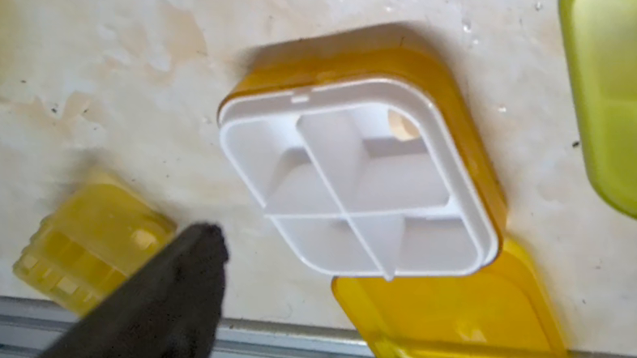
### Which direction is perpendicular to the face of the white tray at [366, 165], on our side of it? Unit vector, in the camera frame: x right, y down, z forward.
x=-0.40, y=0.75, z=-0.53

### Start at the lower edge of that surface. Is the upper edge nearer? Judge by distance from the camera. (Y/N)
Y

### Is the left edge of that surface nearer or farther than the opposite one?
Farther

